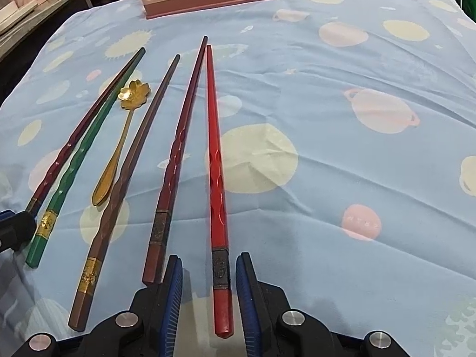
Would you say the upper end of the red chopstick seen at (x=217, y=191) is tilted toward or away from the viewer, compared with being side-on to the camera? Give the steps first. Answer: Ends: upper (x=208, y=44); lower (x=224, y=338)
Axis, lower to upper (right, down, forward): (-0.09, -0.79, 0.61)
Result: Away.
